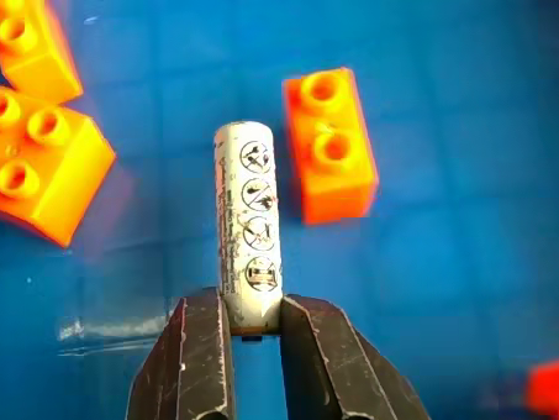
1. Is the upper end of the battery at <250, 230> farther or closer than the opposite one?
farther
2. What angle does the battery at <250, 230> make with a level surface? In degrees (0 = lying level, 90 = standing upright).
1°
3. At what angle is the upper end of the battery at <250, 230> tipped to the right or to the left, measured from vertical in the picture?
left by 4°
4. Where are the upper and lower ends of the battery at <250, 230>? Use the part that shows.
<243, 121> and <256, 334>
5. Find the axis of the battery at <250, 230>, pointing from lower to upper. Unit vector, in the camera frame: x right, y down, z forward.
[-0.09, -0.87, 0.48]
